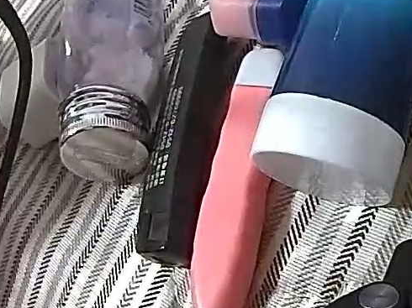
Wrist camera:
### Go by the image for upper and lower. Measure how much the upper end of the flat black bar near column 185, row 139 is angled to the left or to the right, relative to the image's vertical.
Right by 12 degrees.

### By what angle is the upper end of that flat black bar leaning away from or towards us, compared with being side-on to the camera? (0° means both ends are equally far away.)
Away by 25 degrees.

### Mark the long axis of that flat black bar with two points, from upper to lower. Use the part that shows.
column 218, row 17 and column 164, row 264

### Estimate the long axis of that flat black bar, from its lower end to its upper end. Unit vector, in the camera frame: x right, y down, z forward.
(0.20, -0.90, 0.39)

